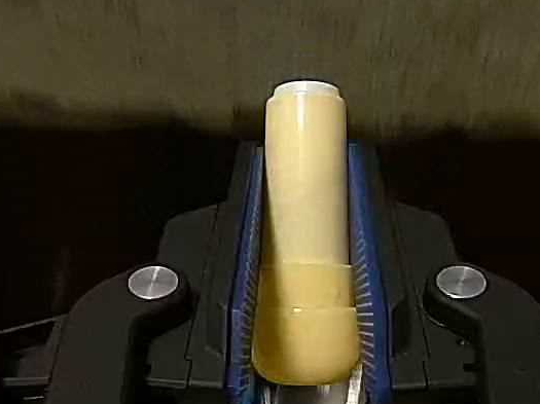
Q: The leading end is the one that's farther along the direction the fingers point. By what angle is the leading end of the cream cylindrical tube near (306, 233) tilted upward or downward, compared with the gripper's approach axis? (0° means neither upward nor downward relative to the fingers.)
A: 44° up
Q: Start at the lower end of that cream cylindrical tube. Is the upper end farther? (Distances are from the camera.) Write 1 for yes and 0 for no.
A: 1
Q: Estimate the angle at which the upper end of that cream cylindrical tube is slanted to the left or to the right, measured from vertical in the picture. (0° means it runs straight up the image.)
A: 1° right
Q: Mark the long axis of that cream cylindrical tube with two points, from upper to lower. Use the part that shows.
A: (308, 80) and (303, 384)
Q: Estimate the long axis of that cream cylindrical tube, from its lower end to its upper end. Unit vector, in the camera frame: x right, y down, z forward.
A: x=0.04, y=-0.97, z=0.23
